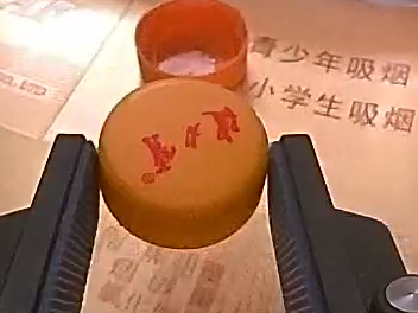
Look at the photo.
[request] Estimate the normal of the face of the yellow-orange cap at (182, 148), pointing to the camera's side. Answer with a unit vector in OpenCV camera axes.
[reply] (0.07, -0.40, -0.91)
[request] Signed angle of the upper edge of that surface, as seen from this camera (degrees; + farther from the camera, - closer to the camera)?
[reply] 24
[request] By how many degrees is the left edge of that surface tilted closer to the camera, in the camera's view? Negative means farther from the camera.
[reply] 2
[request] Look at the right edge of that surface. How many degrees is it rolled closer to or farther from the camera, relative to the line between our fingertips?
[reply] 2 degrees farther
